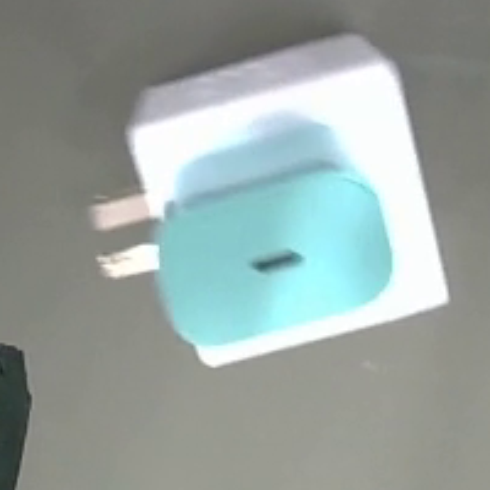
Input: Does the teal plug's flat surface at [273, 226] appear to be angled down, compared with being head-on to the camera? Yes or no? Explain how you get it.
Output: Normal (right, down, forward): x=-0.03, y=0.29, z=-0.96
Result: Yes
